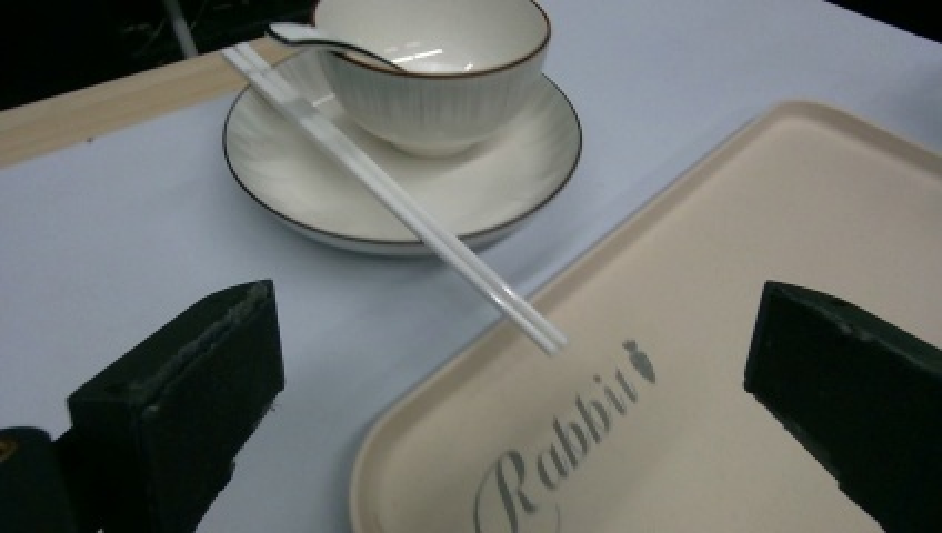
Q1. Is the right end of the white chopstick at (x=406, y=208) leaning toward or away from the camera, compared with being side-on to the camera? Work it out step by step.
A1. Ends: right (x=560, y=348); left (x=226, y=46)
Axis, left to right (right, down, forward): (0.68, 0.61, -0.40)
Result: toward the camera

